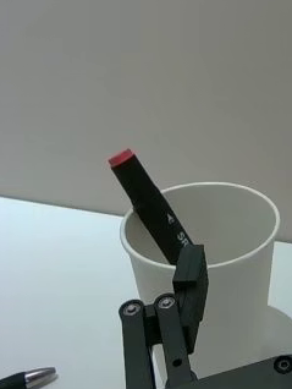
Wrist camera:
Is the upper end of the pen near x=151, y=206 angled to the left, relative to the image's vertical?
yes
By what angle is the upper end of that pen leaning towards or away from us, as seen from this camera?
towards us by 12°
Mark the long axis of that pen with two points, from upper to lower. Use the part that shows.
x=118, y=153 and x=184, y=258
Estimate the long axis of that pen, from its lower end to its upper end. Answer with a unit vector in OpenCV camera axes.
[-0.52, -0.83, -0.18]
